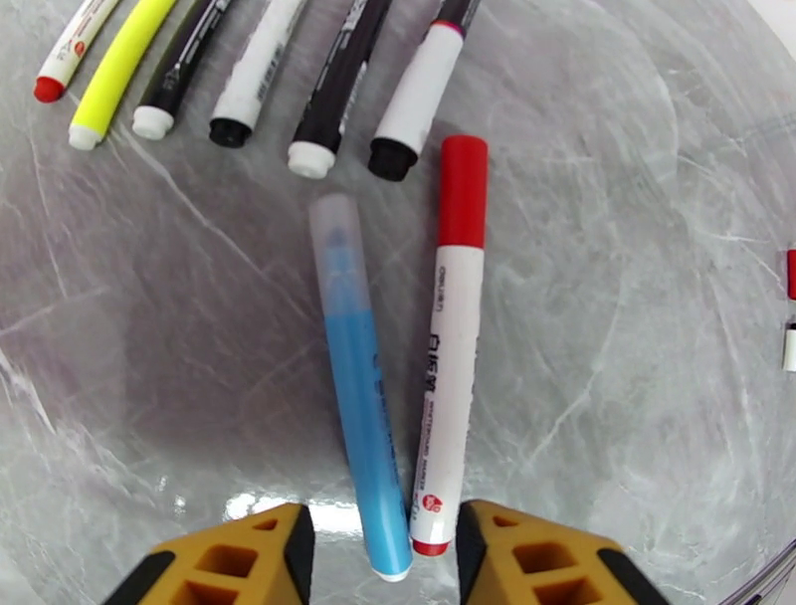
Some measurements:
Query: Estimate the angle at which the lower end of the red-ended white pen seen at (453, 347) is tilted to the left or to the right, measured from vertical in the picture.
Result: 5 deg left
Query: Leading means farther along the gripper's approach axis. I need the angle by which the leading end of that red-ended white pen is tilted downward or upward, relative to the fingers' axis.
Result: 62 deg up
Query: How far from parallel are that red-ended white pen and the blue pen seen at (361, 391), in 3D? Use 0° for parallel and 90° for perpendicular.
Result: 13 deg
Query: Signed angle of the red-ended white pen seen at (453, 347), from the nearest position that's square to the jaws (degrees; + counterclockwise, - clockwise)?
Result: -5
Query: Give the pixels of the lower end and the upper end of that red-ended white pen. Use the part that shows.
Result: (428, 555) and (465, 135)
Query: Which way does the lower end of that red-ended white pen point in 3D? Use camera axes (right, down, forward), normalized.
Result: [-0.08, 1.00, -0.04]
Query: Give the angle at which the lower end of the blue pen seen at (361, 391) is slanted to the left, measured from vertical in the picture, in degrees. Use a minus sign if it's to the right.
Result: -9
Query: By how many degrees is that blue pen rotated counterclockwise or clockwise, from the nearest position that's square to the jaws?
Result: 10 deg CCW
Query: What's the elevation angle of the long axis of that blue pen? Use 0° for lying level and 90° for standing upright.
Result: 1 deg
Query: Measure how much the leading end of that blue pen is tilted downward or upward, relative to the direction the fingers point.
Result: 64 deg up
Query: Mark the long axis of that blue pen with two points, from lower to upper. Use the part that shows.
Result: (396, 581) and (331, 194)
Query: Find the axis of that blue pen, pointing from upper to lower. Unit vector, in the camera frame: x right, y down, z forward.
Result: [0.15, 0.99, 0.00]
